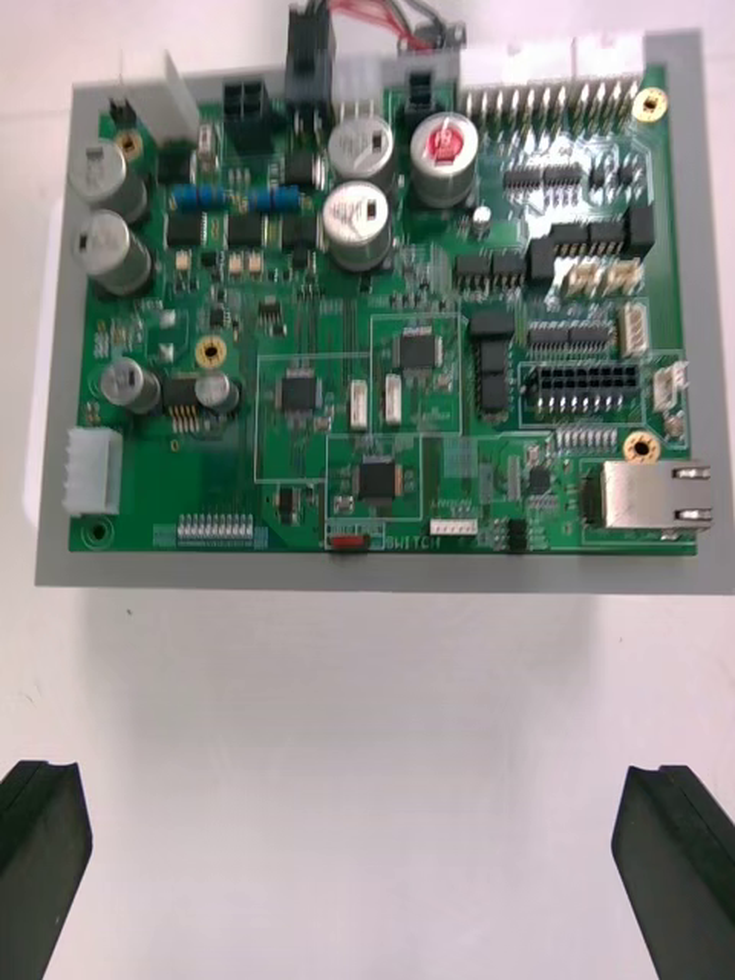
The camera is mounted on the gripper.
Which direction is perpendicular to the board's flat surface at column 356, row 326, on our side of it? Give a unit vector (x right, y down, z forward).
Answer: x=-0.11, y=-0.12, z=-0.99
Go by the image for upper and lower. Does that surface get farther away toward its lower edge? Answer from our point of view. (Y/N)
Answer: N
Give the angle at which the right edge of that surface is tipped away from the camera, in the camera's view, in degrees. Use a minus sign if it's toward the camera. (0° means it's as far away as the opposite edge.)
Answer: -8
